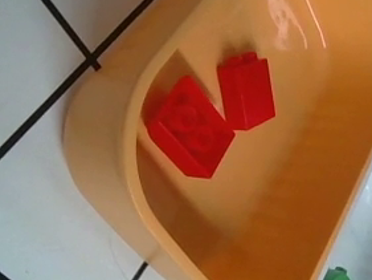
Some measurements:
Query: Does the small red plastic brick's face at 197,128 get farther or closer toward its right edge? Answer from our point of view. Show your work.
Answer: Normal (right, down, forward): (0.67, 0.02, -0.74)
Result: Farther.
